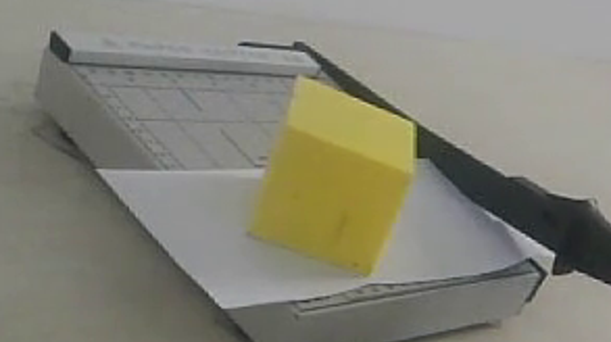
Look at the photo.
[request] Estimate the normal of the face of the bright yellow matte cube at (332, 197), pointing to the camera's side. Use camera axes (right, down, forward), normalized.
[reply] x=-0.09, y=0.42, z=-0.90
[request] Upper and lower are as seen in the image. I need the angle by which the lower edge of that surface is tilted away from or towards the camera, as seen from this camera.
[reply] Away by 27 degrees.
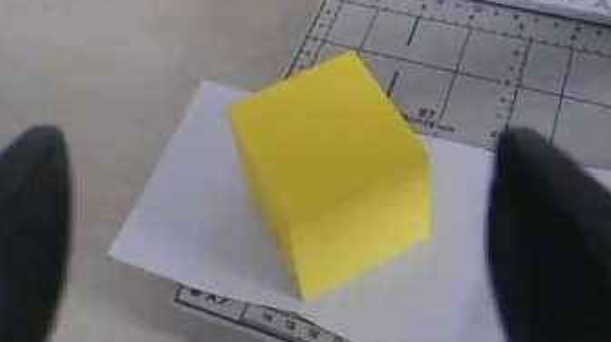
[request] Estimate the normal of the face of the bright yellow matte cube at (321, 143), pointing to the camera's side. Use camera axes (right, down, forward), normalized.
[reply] x=-0.10, y=-0.55, z=-0.83
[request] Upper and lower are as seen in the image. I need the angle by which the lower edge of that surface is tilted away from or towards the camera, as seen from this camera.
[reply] Towards by 35 degrees.
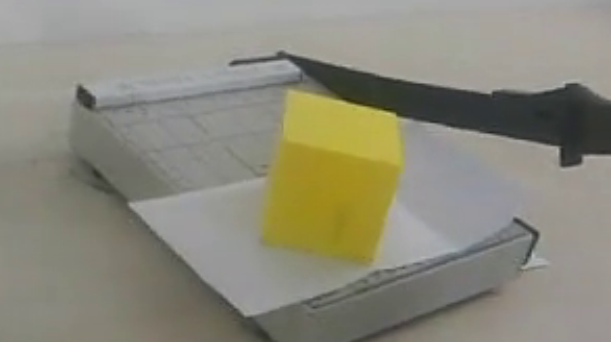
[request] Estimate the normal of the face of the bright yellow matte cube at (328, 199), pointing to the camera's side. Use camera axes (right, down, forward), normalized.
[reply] x=-0.03, y=0.48, z=-0.87
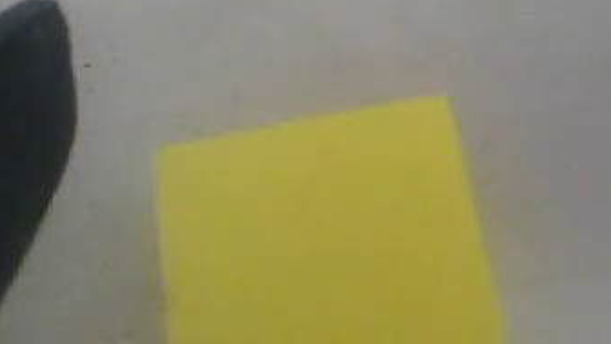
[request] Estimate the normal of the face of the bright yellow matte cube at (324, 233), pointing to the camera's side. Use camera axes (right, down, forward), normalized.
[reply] x=-0.01, y=-0.16, z=-0.99
